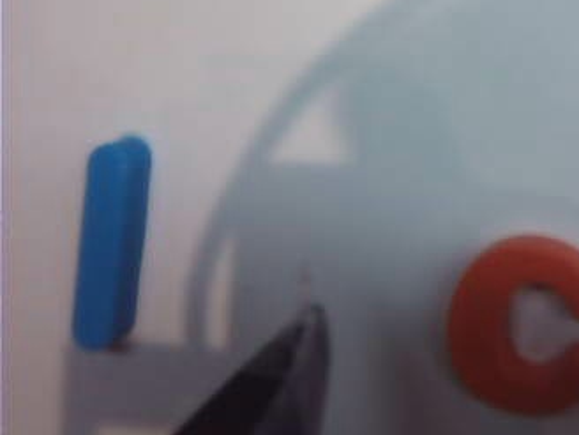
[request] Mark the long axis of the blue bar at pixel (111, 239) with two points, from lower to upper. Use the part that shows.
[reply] (100, 348) and (122, 136)
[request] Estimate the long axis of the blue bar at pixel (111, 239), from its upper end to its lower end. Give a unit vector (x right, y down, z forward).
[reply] x=-0.05, y=0.98, z=0.17
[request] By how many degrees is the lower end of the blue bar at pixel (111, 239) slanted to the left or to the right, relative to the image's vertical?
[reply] 6° to the left
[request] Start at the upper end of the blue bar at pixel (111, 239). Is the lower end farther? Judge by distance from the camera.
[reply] yes
